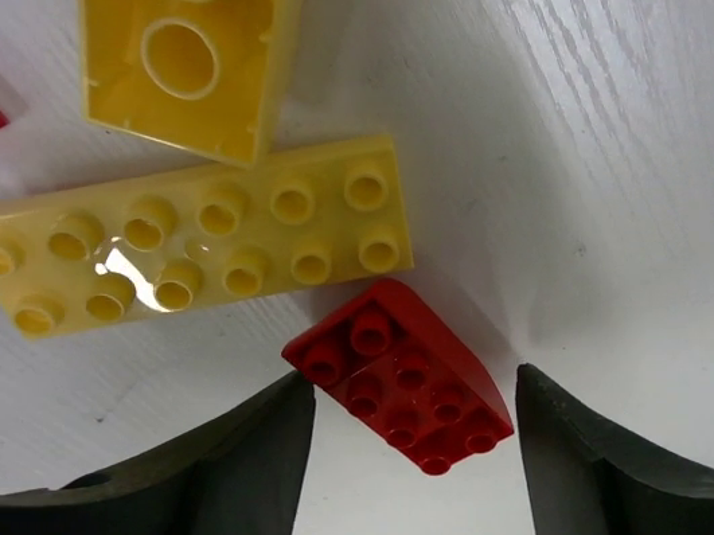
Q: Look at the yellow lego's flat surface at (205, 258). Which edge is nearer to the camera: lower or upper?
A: upper
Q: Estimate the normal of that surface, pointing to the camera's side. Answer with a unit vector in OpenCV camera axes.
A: x=0.02, y=0.50, z=-0.87
